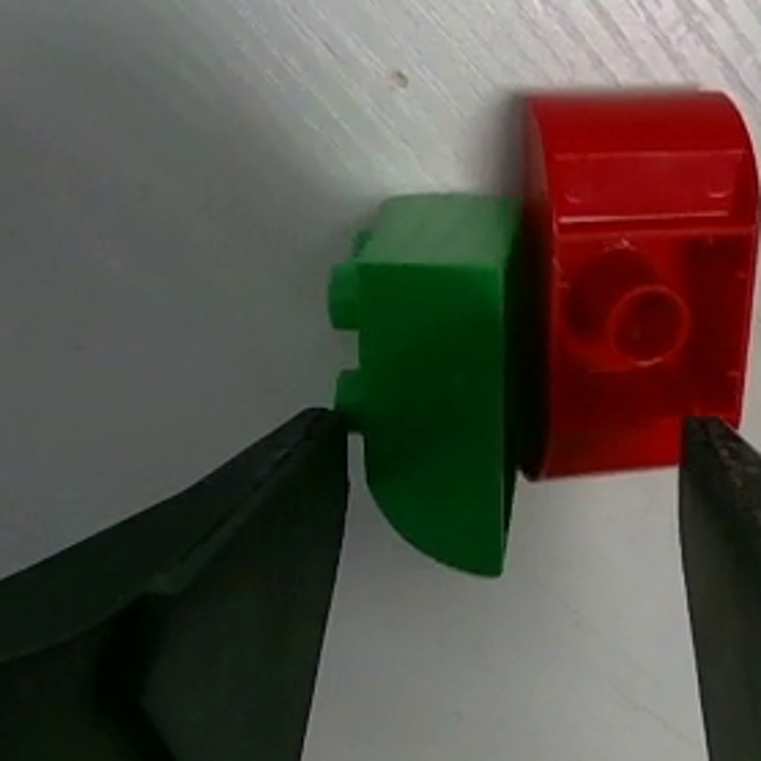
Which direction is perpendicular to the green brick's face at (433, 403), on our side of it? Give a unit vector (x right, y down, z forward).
(-0.20, 0.38, -0.90)
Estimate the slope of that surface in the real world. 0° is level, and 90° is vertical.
17 deg
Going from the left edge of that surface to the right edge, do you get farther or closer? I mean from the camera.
Closer
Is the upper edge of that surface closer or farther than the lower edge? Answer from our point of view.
Closer
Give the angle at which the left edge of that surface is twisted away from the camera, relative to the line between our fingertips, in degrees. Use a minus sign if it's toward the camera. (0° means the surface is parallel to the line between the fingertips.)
3
